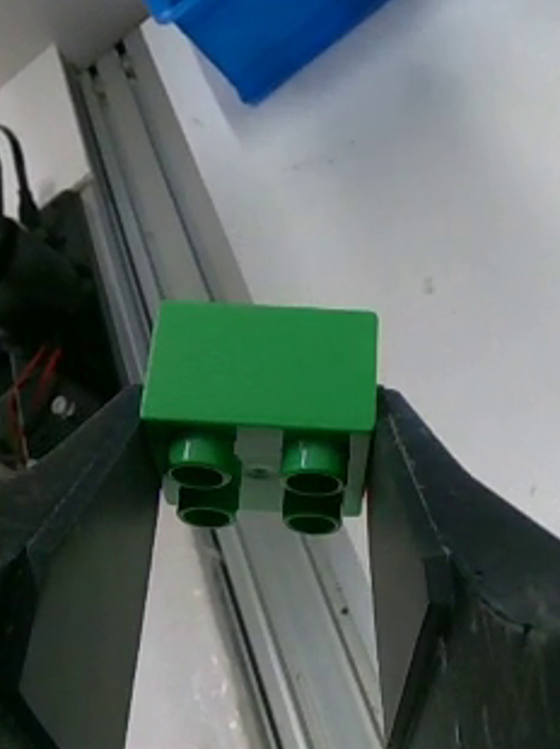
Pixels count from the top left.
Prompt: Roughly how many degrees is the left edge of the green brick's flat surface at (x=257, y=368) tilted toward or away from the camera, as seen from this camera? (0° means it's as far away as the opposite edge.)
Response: Away by 3°.

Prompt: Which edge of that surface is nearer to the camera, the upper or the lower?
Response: Lower.

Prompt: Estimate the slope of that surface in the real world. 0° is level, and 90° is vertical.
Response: 33°.

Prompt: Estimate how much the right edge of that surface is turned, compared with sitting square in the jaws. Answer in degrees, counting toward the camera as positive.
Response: 1

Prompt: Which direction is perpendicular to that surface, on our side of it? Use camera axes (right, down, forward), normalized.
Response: [-0.03, -0.35, -0.94]

